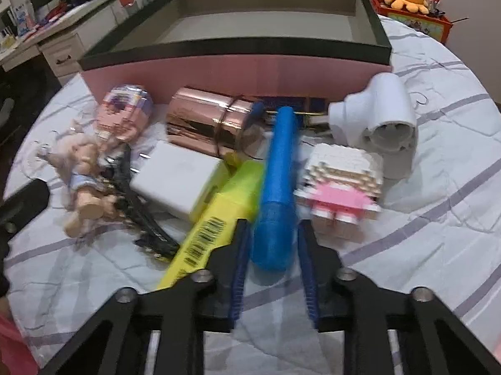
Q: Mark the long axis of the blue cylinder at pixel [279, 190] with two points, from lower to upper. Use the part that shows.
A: [271, 274] and [287, 106]
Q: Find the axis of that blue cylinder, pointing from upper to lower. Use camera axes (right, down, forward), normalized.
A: x=-0.14, y=0.83, z=-0.54
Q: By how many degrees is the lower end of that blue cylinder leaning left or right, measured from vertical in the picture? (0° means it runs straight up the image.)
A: 5 degrees left
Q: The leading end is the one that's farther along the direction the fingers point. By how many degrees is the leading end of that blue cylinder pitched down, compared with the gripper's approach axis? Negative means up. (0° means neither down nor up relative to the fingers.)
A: -37
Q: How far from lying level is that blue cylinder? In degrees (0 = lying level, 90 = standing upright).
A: 2 degrees
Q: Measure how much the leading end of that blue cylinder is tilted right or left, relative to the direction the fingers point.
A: 7 degrees right
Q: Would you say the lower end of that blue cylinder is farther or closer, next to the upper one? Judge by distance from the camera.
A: Closer
